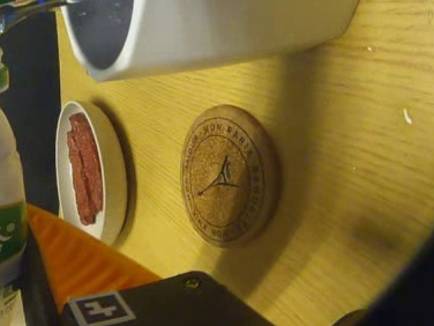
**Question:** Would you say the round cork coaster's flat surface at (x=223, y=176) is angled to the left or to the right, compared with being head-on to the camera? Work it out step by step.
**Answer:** Normal (right, down, forward): x=-0.76, y=0.16, z=-0.64
Result: to the left

